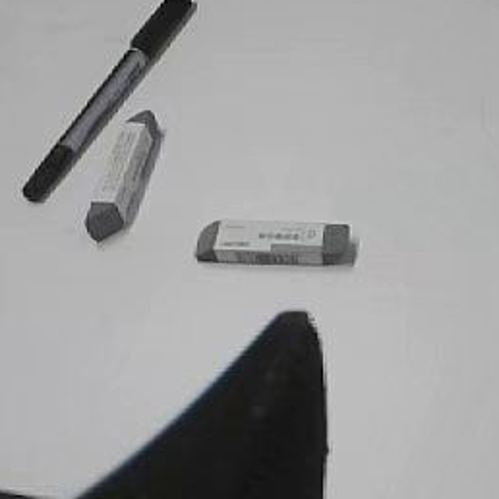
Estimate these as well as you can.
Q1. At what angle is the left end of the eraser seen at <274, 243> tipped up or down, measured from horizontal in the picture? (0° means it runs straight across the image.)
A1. 1° up

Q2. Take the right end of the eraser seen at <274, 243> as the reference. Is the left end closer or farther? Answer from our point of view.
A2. Farther

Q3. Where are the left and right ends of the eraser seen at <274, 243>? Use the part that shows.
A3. <196, 241> and <349, 245>

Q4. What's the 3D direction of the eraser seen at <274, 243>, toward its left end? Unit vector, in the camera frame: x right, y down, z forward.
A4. (-0.94, -0.03, 0.35)

